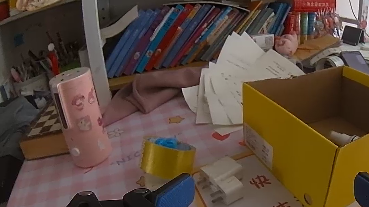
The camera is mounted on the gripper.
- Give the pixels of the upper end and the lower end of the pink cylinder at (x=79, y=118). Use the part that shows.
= (x=67, y=70) and (x=96, y=165)
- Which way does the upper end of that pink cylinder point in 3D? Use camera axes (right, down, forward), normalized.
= x=-0.12, y=-0.91, z=-0.40
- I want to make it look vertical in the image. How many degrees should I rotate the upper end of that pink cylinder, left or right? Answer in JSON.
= {"turn": "right", "degrees": 17}
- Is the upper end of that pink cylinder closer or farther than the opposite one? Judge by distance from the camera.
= Closer.
